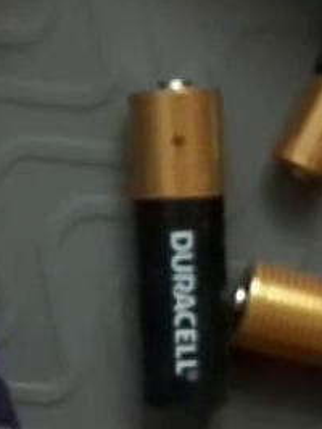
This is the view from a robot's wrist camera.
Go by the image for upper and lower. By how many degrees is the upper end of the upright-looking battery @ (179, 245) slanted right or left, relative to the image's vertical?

left by 2 degrees

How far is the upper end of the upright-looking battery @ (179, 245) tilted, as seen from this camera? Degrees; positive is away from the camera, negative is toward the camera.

-5

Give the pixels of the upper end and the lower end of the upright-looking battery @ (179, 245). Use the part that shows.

(172, 80) and (185, 407)

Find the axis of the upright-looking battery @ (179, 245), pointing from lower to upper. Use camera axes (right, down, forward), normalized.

x=-0.04, y=-1.00, z=-0.06

